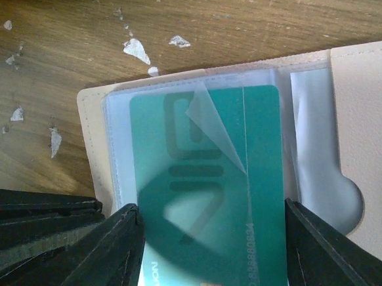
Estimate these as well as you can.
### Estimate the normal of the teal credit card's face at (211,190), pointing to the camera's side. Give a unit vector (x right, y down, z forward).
(-0.27, 0.12, -0.96)

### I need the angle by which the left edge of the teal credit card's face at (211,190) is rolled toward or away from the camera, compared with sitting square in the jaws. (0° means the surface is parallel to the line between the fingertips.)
away by 11°

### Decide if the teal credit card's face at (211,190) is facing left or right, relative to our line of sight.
left

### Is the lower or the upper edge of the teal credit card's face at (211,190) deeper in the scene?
lower

